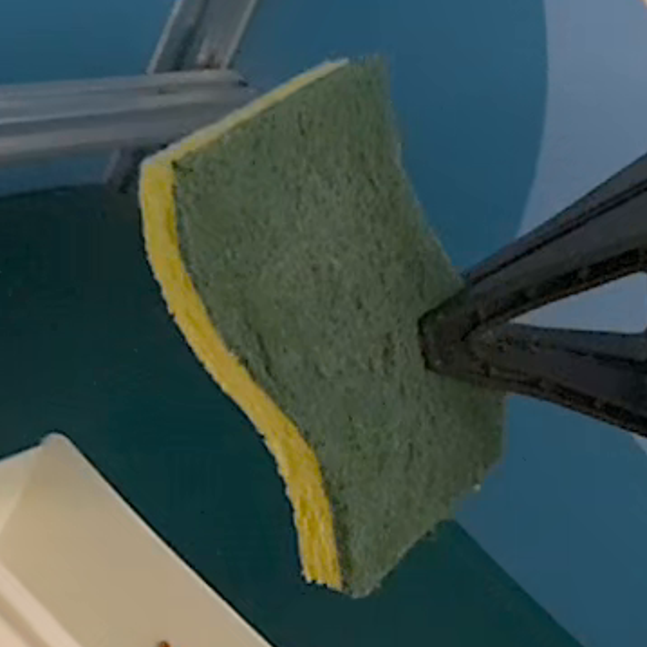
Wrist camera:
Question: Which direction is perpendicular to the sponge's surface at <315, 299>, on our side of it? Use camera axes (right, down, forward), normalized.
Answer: x=0.66, y=-0.05, z=-0.75

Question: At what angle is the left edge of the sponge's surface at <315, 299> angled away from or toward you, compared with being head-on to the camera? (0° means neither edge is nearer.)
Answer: Toward by 41°

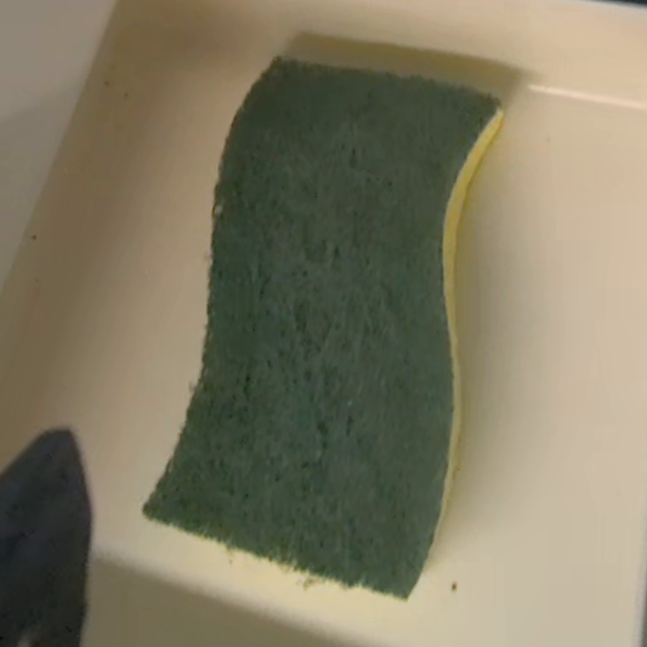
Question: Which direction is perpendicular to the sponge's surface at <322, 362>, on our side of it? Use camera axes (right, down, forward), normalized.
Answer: x=-0.36, y=-0.02, z=-0.93

